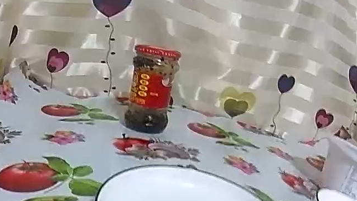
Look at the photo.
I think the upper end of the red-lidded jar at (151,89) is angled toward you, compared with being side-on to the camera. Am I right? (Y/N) Y
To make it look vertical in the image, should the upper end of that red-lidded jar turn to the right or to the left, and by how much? Turn it 13 degrees left.
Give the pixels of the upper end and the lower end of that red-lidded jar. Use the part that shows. (161,47) and (141,132)
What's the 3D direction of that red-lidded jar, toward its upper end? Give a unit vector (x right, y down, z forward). [0.27, -0.94, -0.20]
